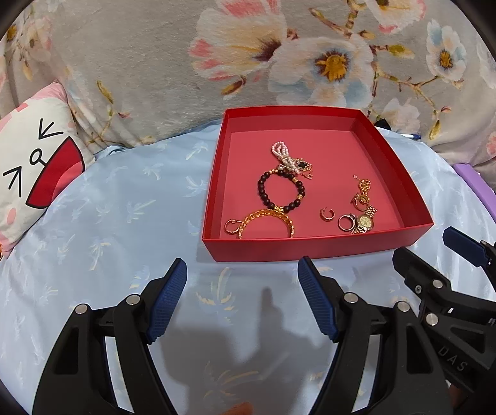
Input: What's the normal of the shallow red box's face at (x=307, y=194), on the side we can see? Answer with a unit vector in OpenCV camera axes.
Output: (-0.08, -0.59, -0.80)
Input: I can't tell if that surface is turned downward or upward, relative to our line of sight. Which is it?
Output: Upward.
